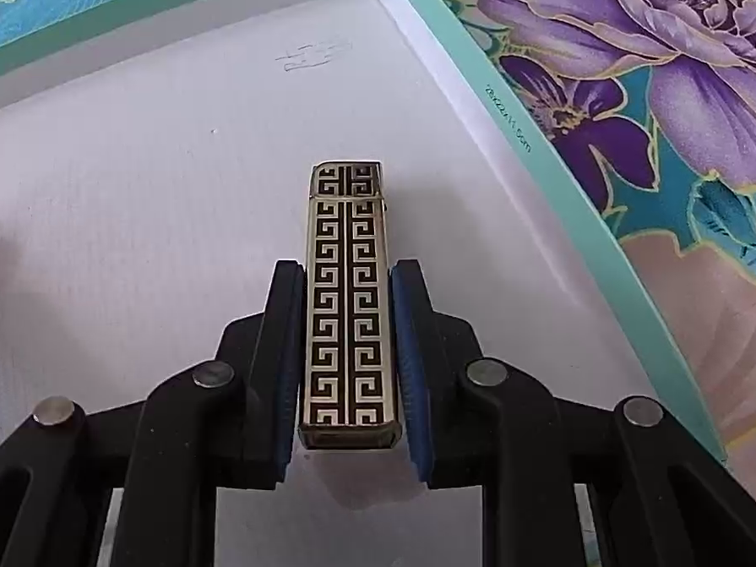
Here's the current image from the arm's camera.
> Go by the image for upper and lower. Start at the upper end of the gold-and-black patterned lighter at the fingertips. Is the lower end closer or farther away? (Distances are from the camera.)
Closer
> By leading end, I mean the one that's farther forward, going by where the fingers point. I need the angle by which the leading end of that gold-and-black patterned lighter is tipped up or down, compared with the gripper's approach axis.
Up by 23°
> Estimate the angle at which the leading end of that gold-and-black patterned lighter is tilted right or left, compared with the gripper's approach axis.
Left by 1°
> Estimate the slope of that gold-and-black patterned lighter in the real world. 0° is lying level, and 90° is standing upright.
15°
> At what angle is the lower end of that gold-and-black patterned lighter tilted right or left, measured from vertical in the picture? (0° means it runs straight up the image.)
Right by 2°
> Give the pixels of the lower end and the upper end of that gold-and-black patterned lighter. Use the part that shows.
[350, 449] and [341, 162]
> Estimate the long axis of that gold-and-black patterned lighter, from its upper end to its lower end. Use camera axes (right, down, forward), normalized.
[0.07, 0.81, -0.59]
